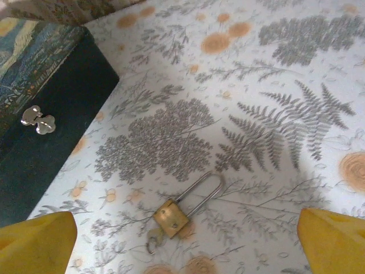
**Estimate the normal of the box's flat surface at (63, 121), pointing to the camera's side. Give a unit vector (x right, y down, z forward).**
x=0.88, y=0.30, z=-0.37

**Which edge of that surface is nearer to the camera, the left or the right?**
Left.

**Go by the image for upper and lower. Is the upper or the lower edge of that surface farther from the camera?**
Lower.

